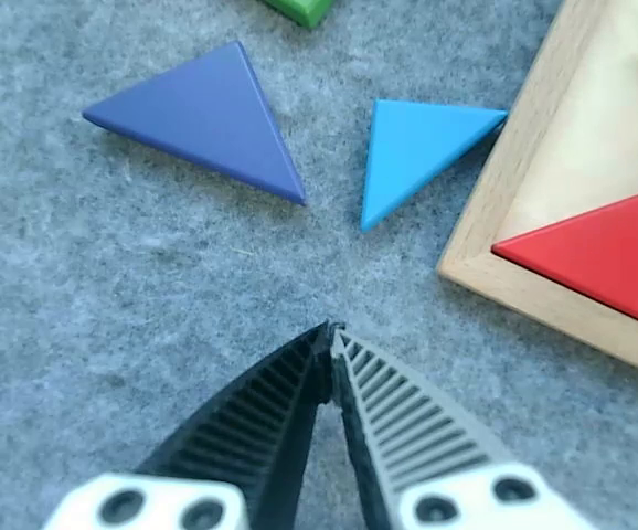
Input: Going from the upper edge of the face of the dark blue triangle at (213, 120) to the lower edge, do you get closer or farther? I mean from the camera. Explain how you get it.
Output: Normal (right, down, forward): x=-0.10, y=-0.10, z=-0.99
Result: closer
